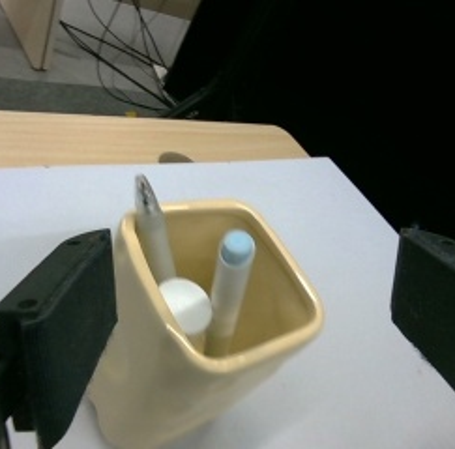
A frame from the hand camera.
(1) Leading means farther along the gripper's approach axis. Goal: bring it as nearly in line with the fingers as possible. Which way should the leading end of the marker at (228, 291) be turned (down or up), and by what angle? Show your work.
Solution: Ends: lower (216, 356); upper (239, 229)
Axis, upper to lower (right, down, forward): [-0.11, 0.72, 0.68]
Fingers: [-0.01, -0.30, 0.95]
Result: Turn it 64° up.
